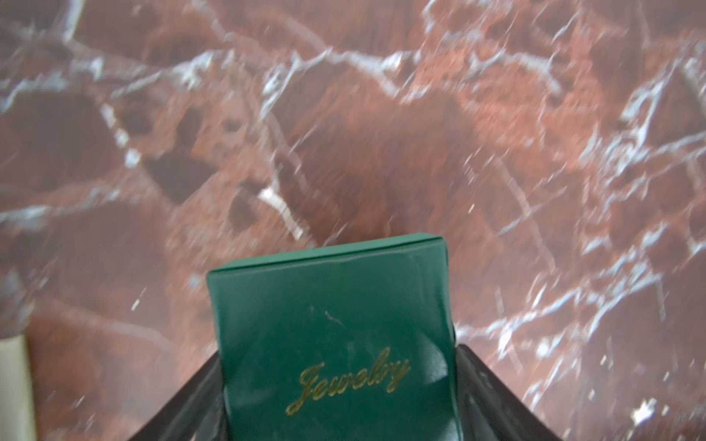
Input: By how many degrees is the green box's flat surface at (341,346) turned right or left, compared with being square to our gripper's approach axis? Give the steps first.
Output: Normal (right, down, forward): (0.10, 0.01, -0.99)
Fingers: (-0.01, -0.46, 0.89)
Result: 6° right
